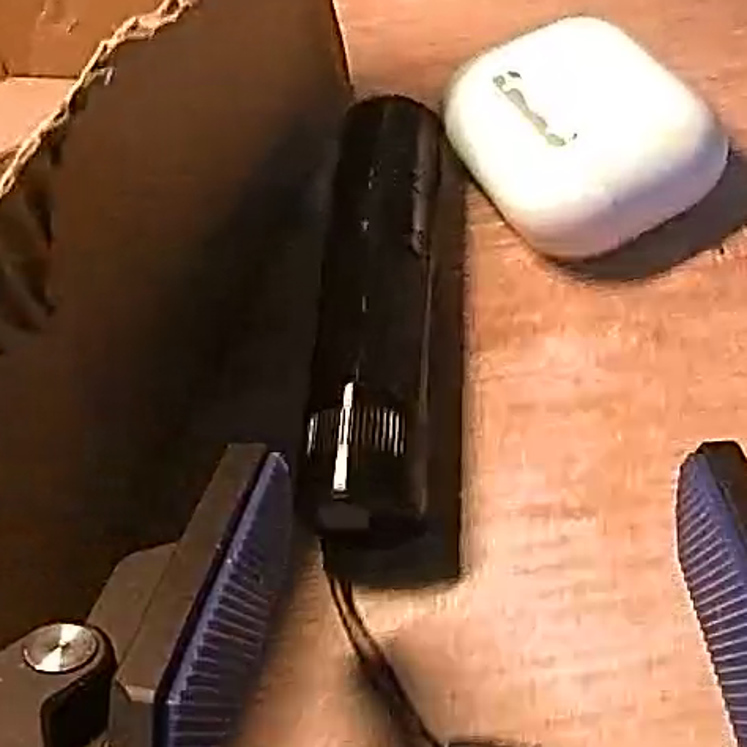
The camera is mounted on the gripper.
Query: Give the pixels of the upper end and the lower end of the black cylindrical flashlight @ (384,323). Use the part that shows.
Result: (405,97) and (365,548)
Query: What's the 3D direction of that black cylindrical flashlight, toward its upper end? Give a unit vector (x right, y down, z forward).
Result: x=0.08, y=-0.83, z=0.55
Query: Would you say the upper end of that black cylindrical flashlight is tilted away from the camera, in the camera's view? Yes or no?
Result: yes
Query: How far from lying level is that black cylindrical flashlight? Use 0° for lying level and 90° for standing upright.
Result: 1 degree
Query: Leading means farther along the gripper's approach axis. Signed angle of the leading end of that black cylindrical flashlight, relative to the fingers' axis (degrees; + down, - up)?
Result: -32
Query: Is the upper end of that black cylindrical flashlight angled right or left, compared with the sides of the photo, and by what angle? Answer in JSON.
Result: {"direction": "right", "degrees": 5}
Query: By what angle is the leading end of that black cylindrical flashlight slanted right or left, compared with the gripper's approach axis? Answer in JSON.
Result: {"direction": "right", "degrees": 1}
